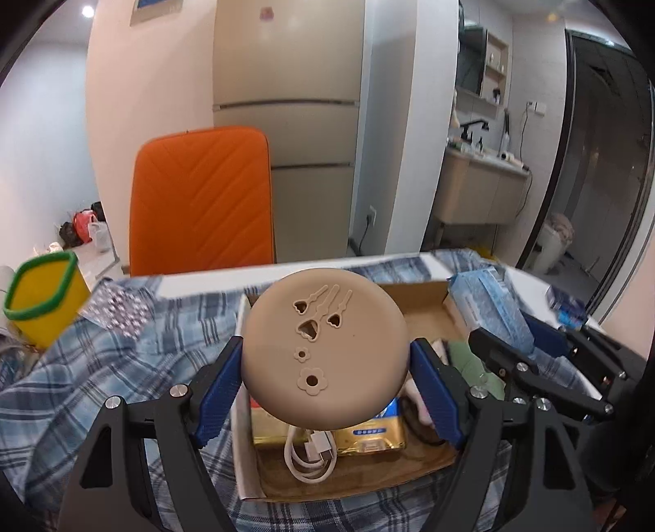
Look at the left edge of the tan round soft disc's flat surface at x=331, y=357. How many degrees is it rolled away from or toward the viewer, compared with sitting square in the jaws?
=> Toward by 1°.
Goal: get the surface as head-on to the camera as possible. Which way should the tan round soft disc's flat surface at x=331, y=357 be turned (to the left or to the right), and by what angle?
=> Turn it left by 3°.
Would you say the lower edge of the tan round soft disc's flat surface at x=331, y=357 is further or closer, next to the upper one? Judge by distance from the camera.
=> Closer.
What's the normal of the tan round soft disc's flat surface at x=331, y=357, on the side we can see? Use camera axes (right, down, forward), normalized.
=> [0.03, -0.54, -0.84]
